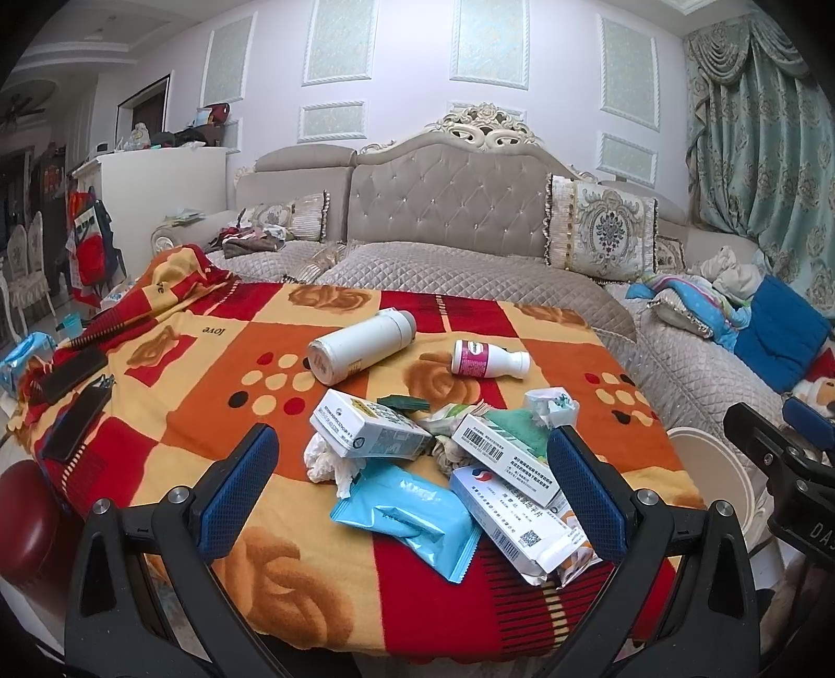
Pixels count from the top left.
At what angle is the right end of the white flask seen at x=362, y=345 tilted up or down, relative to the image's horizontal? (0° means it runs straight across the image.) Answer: up by 25 degrees
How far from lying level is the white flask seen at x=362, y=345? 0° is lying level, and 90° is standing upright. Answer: 0 degrees
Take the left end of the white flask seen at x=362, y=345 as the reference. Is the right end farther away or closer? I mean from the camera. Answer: farther away
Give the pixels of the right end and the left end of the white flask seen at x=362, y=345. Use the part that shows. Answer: x=415, y=321 and x=310, y=369
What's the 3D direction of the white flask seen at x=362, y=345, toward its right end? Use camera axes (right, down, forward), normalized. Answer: [0.64, -0.33, 0.70]
